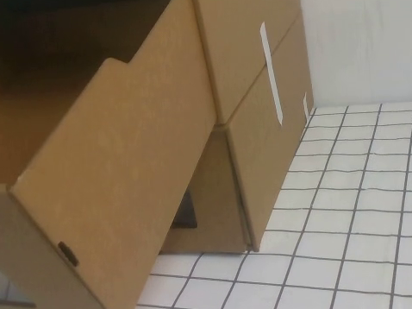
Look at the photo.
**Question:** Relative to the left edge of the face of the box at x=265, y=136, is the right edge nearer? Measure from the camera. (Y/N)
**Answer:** N

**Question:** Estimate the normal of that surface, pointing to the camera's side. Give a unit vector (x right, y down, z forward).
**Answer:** (0.92, -0.03, -0.40)

